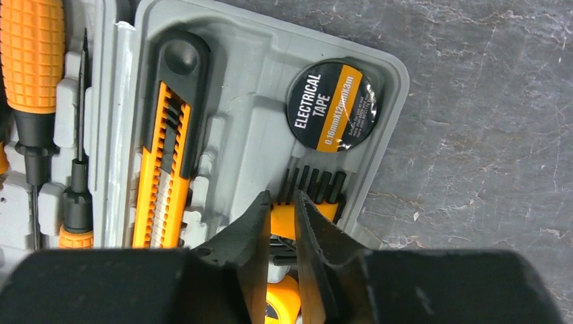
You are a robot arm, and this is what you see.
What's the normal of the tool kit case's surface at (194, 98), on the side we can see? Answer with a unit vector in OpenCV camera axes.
(0.02, 0.35, -0.93)
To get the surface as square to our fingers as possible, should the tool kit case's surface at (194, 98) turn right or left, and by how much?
Turn it left by 1°
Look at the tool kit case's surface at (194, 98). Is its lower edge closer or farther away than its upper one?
Farther away
